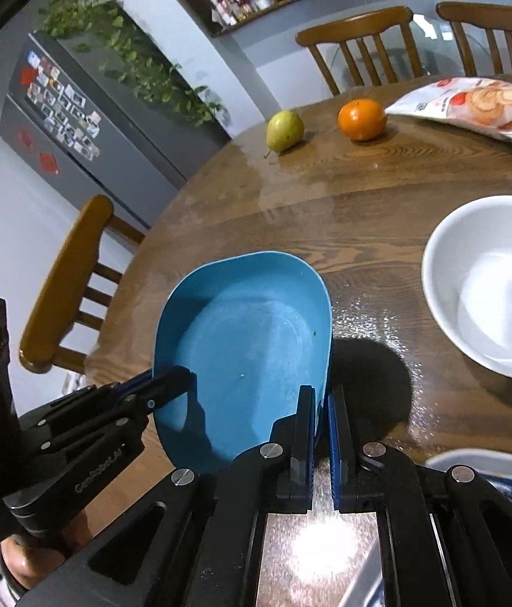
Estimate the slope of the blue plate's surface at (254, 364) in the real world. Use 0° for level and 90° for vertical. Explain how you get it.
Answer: Normal (right, down, forward): x=-0.57, y=-0.33, z=-0.75
Up: x=-0.57, y=-0.47, z=-0.67
Result: 9 degrees
